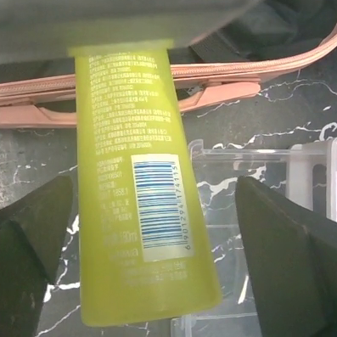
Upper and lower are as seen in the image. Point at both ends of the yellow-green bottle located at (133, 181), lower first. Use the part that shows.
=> (151, 320) and (117, 51)
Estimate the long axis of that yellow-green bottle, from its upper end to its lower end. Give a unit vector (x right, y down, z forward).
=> x=0.16, y=0.90, z=-0.40
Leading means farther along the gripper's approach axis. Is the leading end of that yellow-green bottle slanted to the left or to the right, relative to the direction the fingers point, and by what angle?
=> 8° left
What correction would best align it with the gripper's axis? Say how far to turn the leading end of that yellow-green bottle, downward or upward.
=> turn it 11° down
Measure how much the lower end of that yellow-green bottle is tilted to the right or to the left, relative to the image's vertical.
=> 7° right
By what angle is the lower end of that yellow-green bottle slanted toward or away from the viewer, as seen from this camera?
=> 26° toward
